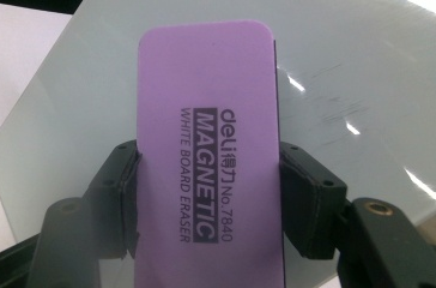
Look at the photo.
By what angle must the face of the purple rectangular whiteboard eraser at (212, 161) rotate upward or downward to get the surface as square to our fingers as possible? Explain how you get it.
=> Normal (right, down, forward): (-0.02, -0.06, -1.00)
Fingers: (-0.14, -0.31, 0.94)
Result: Turn it 21 degrees down.
